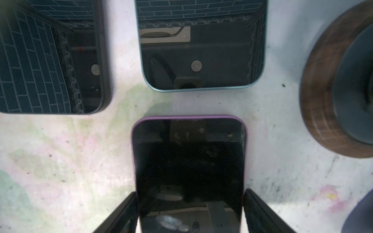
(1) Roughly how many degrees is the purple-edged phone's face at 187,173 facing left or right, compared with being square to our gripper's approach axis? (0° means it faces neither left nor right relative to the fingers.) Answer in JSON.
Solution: {"direction": "none", "degrees": 0}
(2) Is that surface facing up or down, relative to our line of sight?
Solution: Down.
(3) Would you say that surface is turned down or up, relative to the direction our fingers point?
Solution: Up.
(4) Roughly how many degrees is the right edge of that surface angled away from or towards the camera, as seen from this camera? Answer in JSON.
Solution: {"direction": "none", "degrees": 0}
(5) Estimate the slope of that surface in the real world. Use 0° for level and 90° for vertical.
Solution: 1 degree.
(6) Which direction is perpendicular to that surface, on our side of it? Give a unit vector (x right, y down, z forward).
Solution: x=-0.01, y=0.14, z=-0.99
